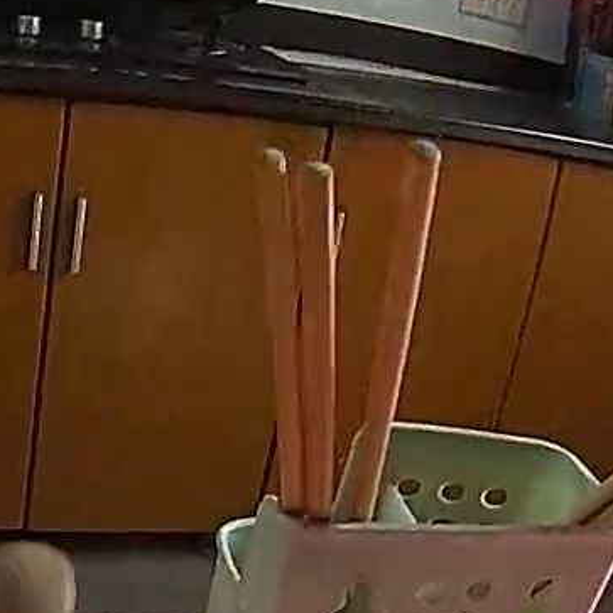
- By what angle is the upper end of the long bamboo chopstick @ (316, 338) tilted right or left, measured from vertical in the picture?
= Left by 2°
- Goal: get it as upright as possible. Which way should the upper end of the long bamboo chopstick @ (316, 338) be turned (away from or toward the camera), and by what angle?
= Turn it away from the camera by 27°
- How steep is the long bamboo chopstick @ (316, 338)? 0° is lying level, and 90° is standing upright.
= 62°
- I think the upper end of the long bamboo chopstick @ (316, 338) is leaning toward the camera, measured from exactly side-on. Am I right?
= Yes
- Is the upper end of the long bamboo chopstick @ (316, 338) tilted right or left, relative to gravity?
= Left
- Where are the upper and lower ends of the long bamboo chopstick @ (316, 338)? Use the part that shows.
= (308, 161) and (318, 515)
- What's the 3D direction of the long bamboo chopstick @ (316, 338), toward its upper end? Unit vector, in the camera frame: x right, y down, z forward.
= x=-0.02, y=-0.74, z=-0.68
